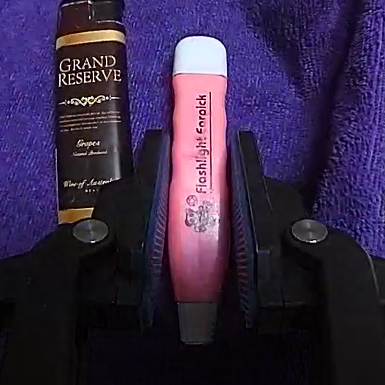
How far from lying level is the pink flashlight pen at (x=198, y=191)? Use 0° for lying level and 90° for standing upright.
1 degree

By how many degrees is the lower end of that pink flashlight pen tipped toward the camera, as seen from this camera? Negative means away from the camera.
11

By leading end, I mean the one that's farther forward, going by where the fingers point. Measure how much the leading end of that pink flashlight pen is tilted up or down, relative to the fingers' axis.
up by 45 degrees

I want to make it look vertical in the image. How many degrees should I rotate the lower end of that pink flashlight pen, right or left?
turn it right by 1 degree

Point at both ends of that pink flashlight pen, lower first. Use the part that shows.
(x=196, y=343) and (x=200, y=36)

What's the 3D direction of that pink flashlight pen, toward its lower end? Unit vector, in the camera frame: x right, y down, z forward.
(-0.02, 0.99, -0.17)

